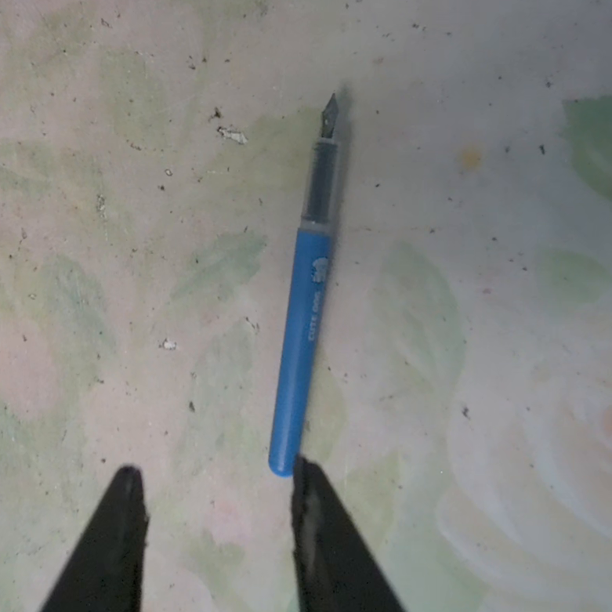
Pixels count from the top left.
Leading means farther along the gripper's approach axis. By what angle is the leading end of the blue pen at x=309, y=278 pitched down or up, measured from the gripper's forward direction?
up by 65°
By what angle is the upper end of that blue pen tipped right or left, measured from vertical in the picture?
right by 8°
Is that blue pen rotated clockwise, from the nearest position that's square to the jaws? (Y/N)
Y
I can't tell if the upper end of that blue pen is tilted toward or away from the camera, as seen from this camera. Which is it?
toward the camera
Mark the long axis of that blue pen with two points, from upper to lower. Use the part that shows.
x=334, y=96 and x=281, y=476
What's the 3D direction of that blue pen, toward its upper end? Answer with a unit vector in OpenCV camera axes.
[0.16, -0.97, -0.20]
